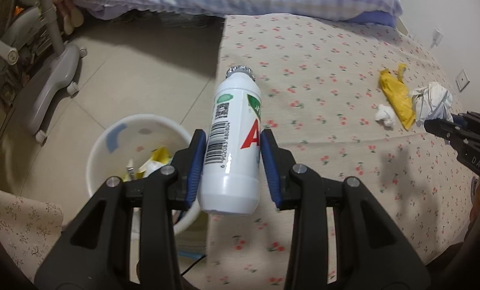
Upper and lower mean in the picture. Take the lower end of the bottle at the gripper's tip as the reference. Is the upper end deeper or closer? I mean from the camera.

deeper

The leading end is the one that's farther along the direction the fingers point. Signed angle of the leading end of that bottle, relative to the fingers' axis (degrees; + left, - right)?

-5

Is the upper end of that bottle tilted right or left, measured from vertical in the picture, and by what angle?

5 degrees right

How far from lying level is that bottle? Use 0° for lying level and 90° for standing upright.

5 degrees

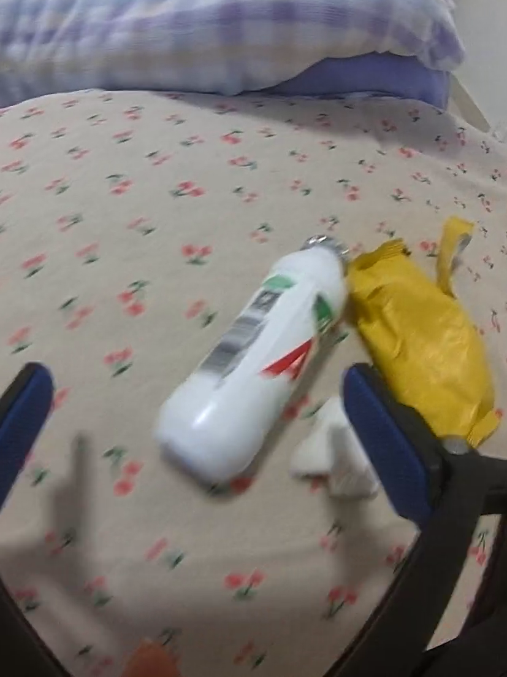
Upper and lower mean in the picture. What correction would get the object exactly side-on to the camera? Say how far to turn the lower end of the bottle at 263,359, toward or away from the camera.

turn it 31 degrees away from the camera

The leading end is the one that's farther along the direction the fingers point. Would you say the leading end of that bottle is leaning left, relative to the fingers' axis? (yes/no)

no

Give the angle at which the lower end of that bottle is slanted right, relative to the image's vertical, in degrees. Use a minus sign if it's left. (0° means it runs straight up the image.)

-33

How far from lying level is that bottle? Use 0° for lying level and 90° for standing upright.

1 degree

